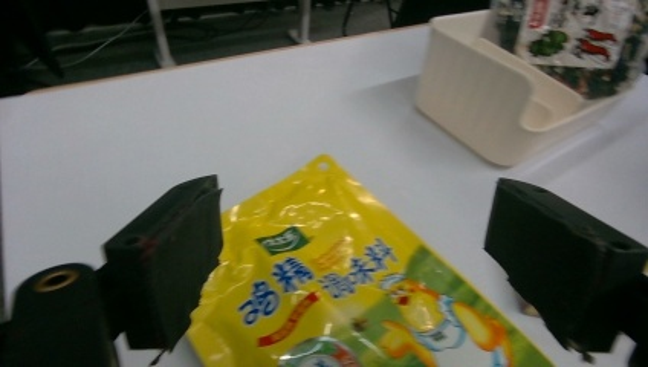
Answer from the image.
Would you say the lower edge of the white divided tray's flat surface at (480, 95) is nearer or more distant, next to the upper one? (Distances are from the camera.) More distant
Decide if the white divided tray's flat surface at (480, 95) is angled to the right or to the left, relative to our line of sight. To the left
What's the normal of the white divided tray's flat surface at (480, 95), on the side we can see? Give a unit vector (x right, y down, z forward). [-0.84, 0.40, -0.37]
